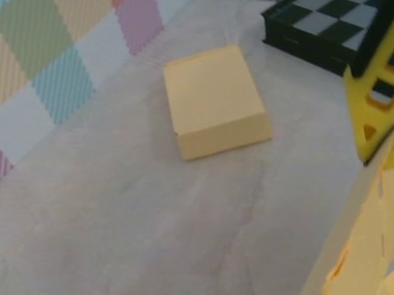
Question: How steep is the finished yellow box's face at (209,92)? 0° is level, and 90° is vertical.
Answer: 0 deg.

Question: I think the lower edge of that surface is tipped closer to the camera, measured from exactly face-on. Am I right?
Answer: Yep.

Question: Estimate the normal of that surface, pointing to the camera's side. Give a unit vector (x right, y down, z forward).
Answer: x=-0.19, y=-0.73, z=-0.66

